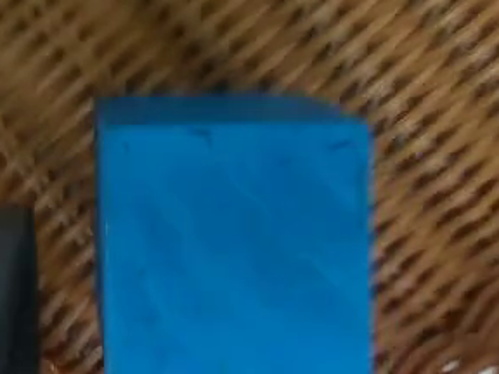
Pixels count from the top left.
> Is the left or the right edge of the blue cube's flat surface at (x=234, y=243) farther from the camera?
the right edge
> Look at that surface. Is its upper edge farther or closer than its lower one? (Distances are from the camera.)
closer
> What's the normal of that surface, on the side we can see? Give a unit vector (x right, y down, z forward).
x=0.20, y=0.20, z=-0.96
